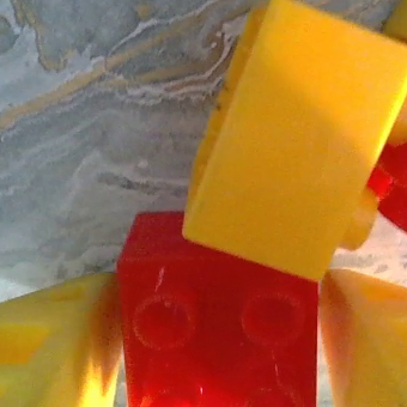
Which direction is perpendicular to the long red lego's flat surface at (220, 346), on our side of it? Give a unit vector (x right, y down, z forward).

(-0.08, 0.32, -0.94)

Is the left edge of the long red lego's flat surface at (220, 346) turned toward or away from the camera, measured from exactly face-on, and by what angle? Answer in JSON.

{"direction": "away", "degrees": 3}

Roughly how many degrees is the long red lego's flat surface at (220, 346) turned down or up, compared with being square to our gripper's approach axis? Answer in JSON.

{"direction": "up", "degrees": 17}

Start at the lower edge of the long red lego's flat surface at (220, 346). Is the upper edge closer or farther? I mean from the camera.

Closer.

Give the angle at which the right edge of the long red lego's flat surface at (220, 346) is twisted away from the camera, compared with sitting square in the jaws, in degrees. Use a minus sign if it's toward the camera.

-3

